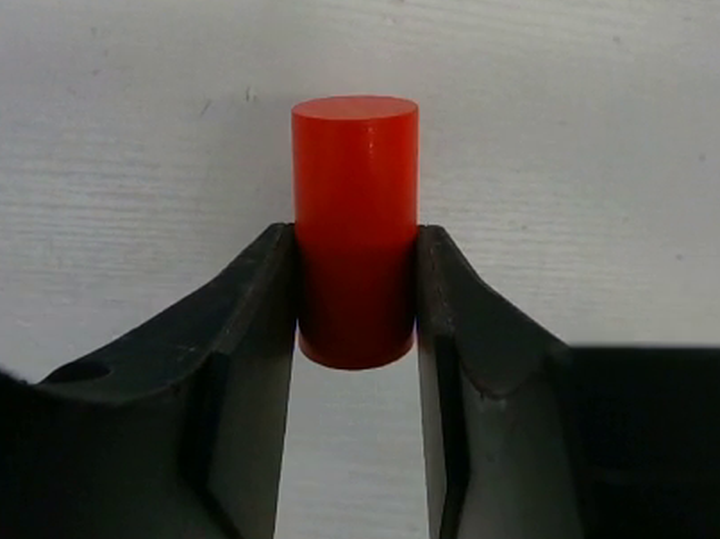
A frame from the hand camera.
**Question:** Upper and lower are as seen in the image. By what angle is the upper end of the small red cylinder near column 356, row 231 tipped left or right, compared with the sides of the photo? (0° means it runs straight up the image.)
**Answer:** 1° right

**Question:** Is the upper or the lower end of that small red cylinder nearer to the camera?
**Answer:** The upper end

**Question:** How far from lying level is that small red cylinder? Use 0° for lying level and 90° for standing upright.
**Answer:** 6°

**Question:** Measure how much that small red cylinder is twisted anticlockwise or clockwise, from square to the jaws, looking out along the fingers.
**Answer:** 1° clockwise

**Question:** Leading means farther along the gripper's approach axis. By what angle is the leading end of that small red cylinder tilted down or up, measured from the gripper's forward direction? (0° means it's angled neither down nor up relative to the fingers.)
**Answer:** 57° up

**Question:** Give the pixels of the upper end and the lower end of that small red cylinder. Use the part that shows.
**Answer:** column 358, row 96 and column 354, row 370

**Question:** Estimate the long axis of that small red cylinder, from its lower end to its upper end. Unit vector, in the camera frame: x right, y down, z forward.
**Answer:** (0.01, -0.91, -0.41)

